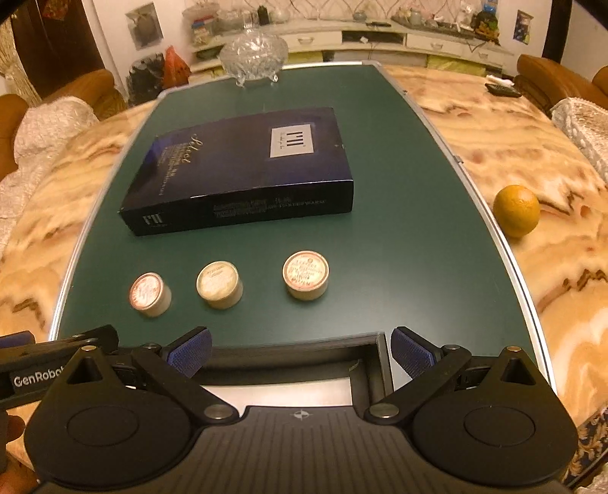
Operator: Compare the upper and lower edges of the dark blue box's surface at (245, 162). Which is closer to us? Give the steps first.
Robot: Normal (right, down, forward): [-0.07, -0.57, -0.82]
Result: The lower edge
